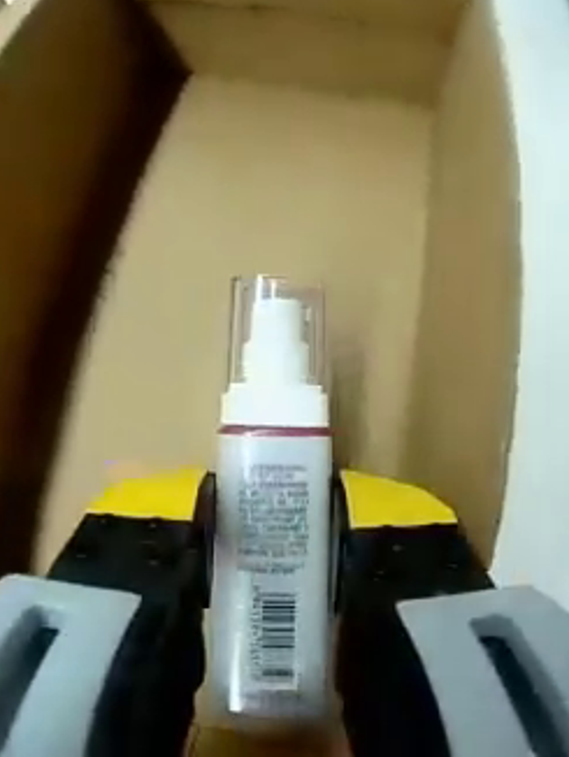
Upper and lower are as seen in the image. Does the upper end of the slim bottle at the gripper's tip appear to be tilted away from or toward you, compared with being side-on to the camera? Away from me.
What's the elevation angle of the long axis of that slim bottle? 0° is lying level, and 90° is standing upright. 17 deg.
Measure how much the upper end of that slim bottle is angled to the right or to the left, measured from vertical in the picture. 1 deg to the right.
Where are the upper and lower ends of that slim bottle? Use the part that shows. [278, 277] and [269, 726]
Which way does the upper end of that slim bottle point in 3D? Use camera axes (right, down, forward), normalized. x=0.01, y=-0.89, z=0.45
